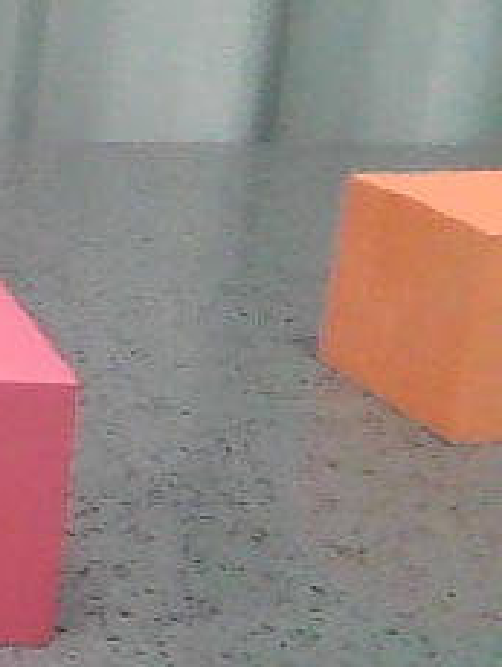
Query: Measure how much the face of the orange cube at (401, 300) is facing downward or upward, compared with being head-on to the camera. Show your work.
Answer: Normal (right, down, forward): [-0.84, 0.08, -0.54]
Result: 7° downward
